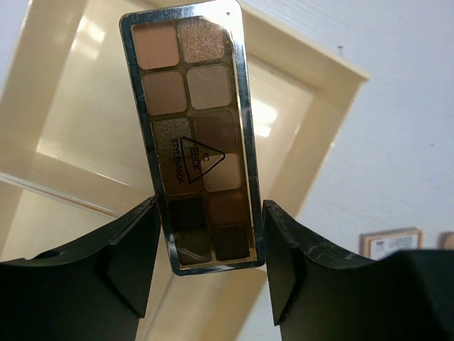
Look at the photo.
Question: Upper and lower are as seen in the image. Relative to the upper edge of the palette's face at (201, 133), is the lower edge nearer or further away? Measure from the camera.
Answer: further away

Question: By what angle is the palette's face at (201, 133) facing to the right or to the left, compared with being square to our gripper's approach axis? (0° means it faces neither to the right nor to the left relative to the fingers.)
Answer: right by 3°

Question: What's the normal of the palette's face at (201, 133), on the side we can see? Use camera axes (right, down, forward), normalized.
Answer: [0.05, 0.31, -0.95]

